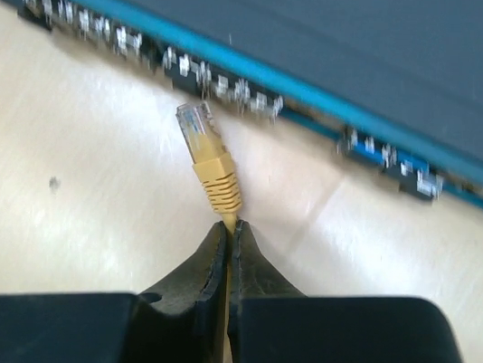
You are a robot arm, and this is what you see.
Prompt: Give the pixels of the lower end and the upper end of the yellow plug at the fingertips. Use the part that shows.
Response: (237, 231) and (190, 102)

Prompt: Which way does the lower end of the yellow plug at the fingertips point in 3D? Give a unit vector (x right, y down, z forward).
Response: [0.32, 0.93, 0.17]

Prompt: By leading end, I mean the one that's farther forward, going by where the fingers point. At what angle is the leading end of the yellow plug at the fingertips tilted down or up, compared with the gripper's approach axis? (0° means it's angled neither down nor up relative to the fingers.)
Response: up by 51°

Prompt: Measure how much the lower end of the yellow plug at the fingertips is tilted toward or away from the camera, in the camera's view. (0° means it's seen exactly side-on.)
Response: away by 6°

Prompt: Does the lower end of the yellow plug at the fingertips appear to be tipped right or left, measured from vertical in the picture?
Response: right

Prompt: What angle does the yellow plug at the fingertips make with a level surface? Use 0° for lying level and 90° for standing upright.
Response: 11°

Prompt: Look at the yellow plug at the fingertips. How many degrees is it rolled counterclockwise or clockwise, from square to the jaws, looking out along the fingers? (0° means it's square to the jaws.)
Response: counterclockwise by 23°

